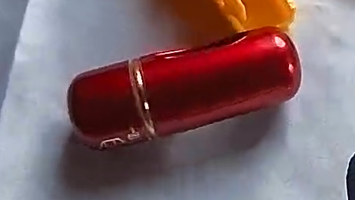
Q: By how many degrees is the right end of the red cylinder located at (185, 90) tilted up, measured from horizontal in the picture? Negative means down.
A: 16
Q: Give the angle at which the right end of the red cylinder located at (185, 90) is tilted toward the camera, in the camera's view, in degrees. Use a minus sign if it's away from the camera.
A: -4
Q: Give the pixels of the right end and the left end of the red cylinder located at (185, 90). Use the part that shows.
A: (298, 57) and (71, 120)
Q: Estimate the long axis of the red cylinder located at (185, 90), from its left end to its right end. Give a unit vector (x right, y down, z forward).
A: (0.96, -0.27, 0.04)
